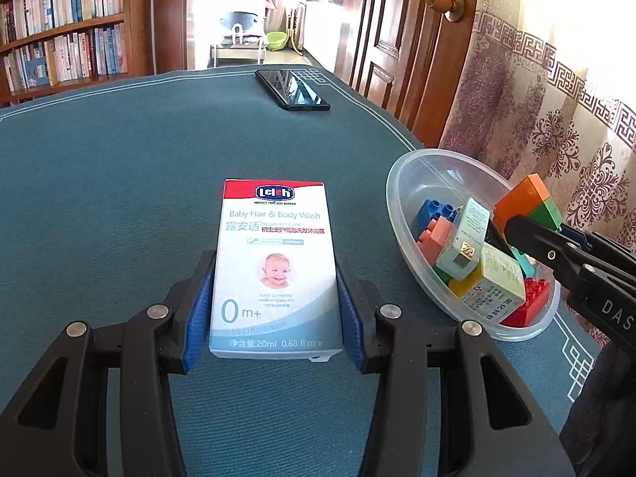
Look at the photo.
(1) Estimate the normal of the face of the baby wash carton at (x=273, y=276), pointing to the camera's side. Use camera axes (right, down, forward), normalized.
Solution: x=0.20, y=-0.47, z=-0.86
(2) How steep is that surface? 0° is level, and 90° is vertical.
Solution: 10°
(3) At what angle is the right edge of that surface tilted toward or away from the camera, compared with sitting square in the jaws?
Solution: Away from the camera by 3°
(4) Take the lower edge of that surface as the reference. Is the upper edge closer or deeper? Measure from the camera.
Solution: Deeper
